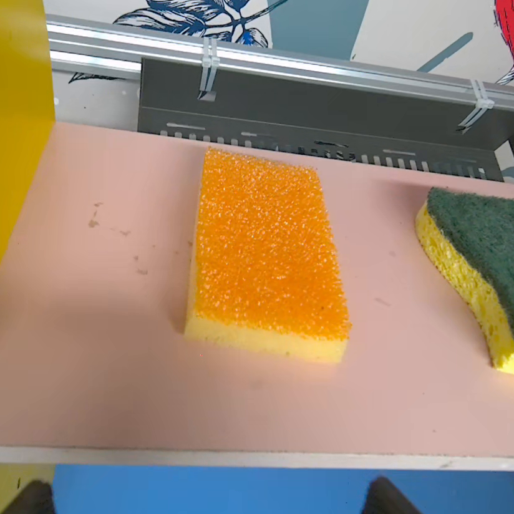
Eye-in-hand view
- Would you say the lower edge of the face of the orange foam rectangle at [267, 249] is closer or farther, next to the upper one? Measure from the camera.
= closer
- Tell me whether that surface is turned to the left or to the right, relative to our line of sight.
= to the right
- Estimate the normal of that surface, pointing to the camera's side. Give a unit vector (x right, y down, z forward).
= (0.25, -0.70, -0.67)
